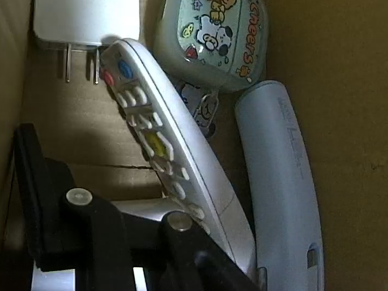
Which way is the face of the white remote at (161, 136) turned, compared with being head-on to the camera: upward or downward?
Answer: down
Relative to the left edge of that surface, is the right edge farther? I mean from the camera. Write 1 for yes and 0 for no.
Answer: 0
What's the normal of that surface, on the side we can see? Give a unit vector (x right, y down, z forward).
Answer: (-0.71, 0.51, -0.49)
